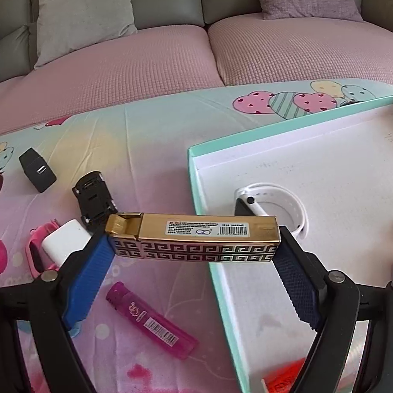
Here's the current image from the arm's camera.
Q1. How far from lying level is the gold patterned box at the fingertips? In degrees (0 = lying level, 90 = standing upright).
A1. 10 degrees

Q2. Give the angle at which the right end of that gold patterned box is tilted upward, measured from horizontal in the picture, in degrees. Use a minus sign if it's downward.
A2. -3

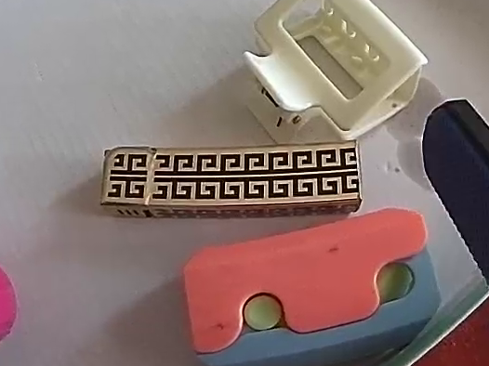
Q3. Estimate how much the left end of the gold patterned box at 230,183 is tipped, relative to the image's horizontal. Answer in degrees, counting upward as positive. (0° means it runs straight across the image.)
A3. -1

